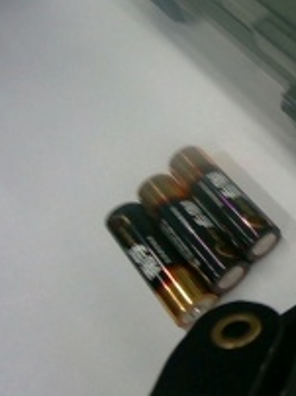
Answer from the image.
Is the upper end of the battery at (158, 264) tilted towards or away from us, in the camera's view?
Away.
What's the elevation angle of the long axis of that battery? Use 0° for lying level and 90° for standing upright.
1°.
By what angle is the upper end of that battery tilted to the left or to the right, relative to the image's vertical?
37° left.
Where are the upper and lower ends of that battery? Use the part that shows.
(116, 208) and (200, 318)
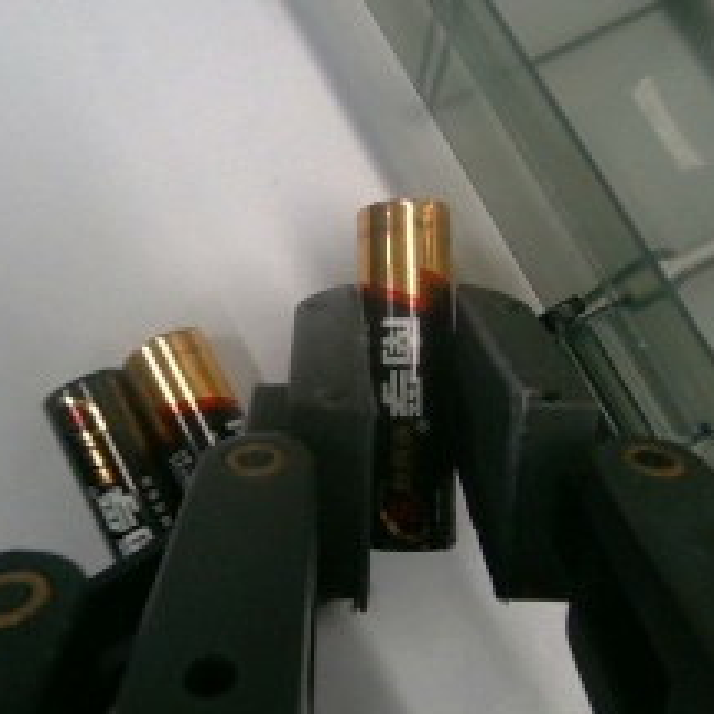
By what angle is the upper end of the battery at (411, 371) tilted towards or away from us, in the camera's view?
5° towards.
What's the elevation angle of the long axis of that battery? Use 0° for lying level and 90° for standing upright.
12°.
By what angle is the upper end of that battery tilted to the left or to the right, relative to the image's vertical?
3° left.
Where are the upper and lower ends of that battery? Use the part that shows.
(402, 199) and (420, 550)
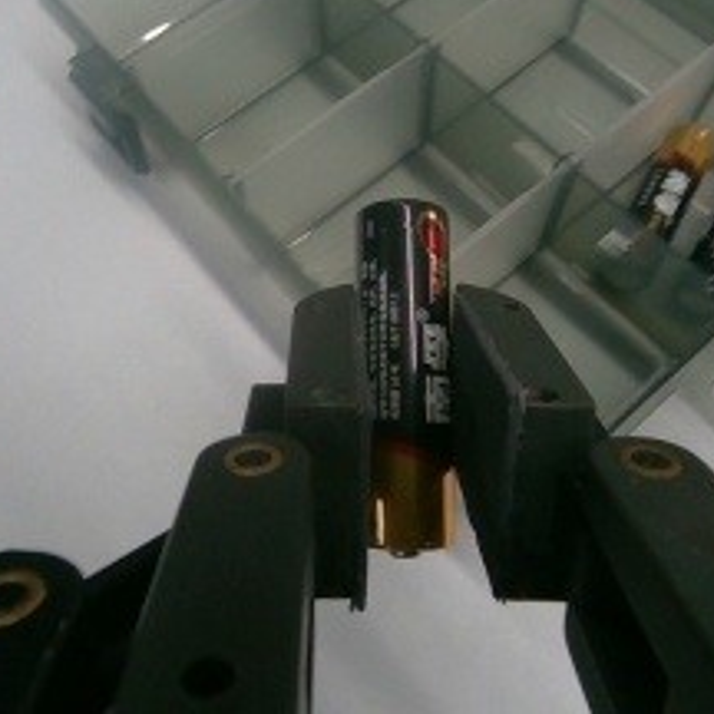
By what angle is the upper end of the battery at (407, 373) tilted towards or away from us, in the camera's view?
12° away.
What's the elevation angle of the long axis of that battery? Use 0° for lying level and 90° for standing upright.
6°.
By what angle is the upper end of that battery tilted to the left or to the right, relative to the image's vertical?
3° left.
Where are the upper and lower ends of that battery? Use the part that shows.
(398, 199) and (416, 553)
